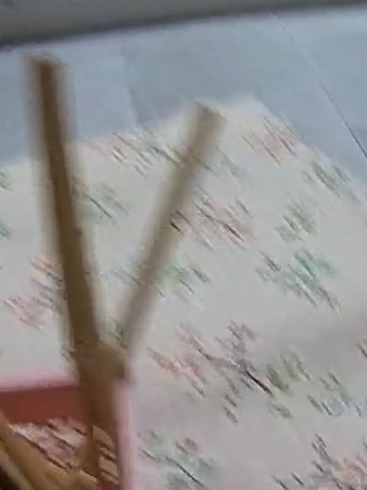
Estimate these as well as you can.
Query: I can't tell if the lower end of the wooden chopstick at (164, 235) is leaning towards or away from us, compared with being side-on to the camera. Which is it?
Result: Away.
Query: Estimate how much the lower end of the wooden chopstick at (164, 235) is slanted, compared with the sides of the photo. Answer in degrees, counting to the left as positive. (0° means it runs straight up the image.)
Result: 21
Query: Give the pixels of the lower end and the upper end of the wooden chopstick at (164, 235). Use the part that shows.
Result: (117, 361) and (212, 109)
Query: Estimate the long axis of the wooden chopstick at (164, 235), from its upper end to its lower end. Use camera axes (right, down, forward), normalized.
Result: (-0.35, 0.91, 0.21)
